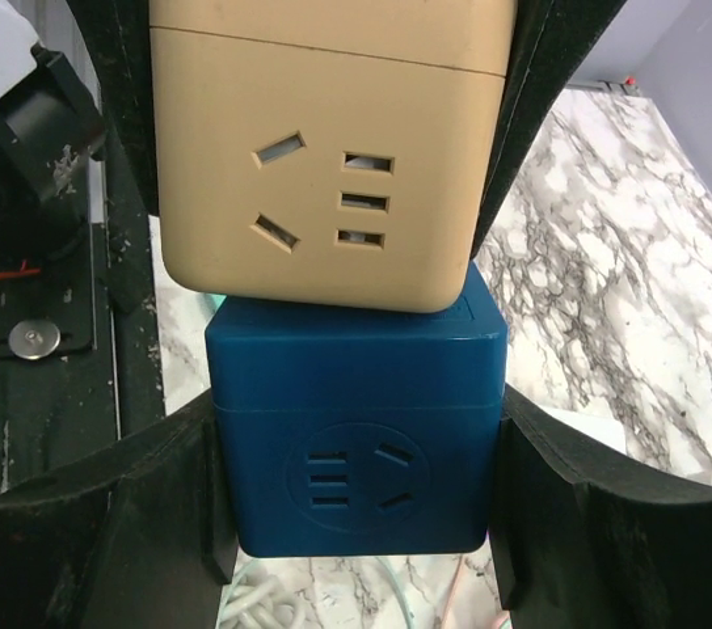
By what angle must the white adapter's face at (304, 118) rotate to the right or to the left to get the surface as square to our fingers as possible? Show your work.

Normal (right, down, forward): [0.01, 0.42, -0.91]
Fingers: [0.03, -0.76, 0.65]
Result: Turn it 4° to the left

